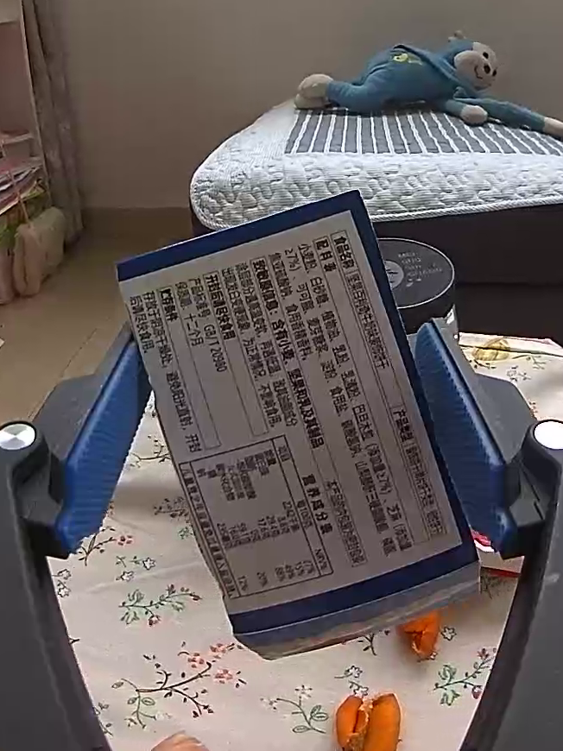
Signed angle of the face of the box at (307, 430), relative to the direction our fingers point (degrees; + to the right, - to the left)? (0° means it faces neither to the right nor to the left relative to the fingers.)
-1
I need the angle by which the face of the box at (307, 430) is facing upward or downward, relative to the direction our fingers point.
33° up.
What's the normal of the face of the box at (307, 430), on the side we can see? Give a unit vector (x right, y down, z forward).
(-0.01, 0.02, -1.00)
